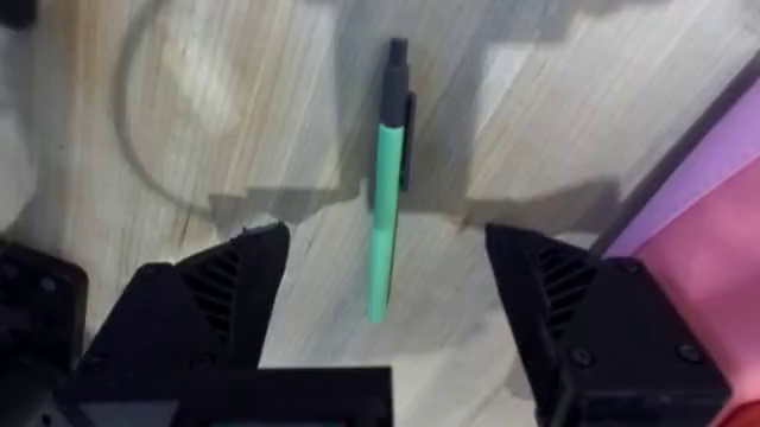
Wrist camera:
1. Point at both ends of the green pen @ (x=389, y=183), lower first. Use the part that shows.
(x=376, y=322) and (x=403, y=39)
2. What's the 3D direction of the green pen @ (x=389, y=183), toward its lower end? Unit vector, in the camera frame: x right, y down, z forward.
x=-0.07, y=0.84, z=0.54
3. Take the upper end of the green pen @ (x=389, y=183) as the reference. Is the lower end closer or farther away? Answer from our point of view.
Farther away
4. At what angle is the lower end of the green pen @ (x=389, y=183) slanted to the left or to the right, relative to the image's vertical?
To the left by 5°
